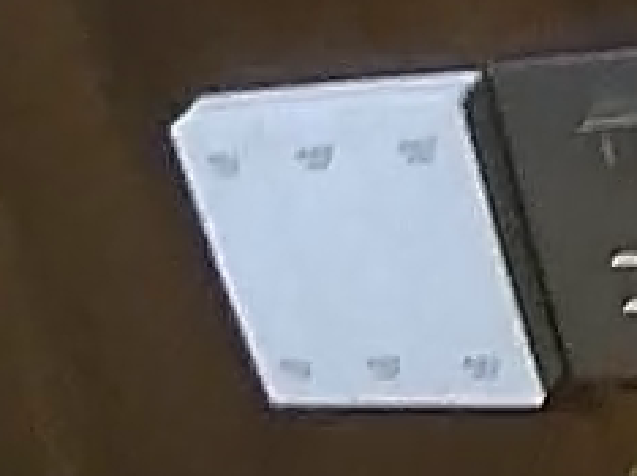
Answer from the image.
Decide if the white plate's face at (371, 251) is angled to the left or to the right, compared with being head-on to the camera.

left

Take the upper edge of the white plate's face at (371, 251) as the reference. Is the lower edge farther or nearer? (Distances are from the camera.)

farther

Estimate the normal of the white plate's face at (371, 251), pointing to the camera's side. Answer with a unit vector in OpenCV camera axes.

(-0.46, 0.52, -0.72)

